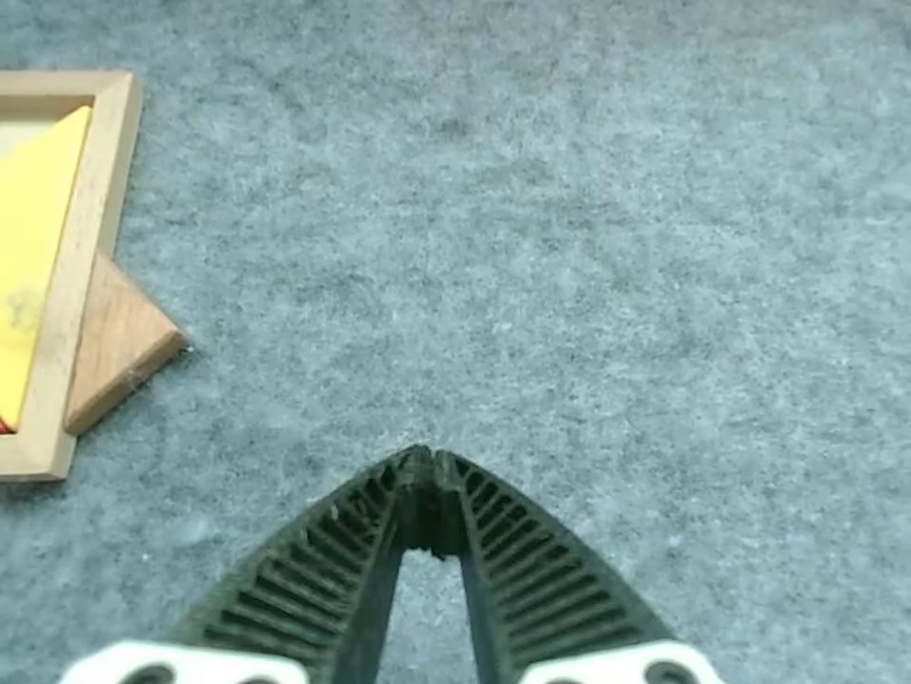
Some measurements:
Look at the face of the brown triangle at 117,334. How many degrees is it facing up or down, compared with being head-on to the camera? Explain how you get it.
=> Normal (right, down, forward): x=-0.02, y=-0.36, z=-0.93
Result: Up by 24 deg.
